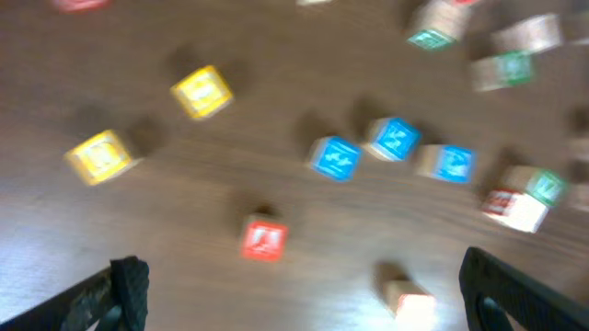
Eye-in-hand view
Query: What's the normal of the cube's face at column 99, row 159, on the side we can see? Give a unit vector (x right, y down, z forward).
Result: x=0.19, y=0.06, z=-0.98
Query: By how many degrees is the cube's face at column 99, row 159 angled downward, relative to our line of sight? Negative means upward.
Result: 3
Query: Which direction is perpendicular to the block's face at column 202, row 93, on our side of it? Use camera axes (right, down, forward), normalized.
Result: x=0.18, y=0.09, z=-0.98
